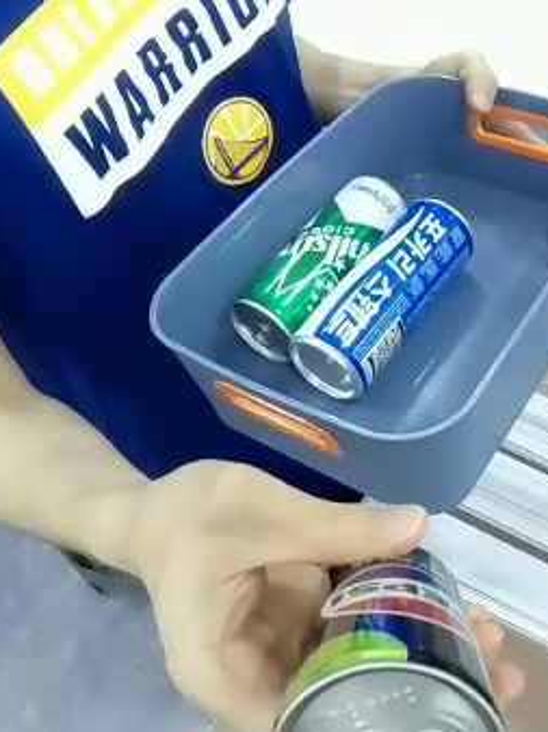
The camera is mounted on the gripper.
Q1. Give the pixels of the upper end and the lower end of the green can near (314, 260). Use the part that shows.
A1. (389, 185) and (241, 338)

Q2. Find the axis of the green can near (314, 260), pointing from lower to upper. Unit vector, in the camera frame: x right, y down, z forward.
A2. (0.61, -0.70, 0.36)

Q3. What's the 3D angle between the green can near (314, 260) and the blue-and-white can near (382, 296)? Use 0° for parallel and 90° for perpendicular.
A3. 2 deg

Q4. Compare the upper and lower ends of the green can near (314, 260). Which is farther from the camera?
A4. upper

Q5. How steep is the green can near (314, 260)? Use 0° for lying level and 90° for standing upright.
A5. 3 deg

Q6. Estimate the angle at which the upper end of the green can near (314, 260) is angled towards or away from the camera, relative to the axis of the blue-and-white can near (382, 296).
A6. 0 deg

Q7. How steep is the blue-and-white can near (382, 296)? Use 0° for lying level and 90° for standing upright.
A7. 2 deg

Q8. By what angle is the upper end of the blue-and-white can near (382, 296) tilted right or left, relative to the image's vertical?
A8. 39 deg right

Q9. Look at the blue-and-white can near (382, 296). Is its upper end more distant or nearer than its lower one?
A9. more distant

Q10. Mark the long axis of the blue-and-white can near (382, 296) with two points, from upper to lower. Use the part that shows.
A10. (455, 210) and (312, 384)

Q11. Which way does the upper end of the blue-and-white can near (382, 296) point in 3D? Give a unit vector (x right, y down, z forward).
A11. (0.59, -0.72, 0.36)

